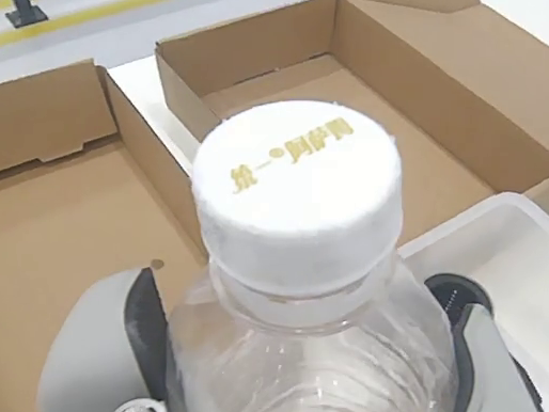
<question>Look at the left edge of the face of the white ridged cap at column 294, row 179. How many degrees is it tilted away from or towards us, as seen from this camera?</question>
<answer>3 degrees away</answer>
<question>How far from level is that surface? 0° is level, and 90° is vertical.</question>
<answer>6 degrees</answer>
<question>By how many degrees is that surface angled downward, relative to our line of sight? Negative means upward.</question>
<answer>-46</answer>
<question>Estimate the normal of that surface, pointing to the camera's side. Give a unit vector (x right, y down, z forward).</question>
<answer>x=-0.07, y=-0.68, z=-0.73</answer>
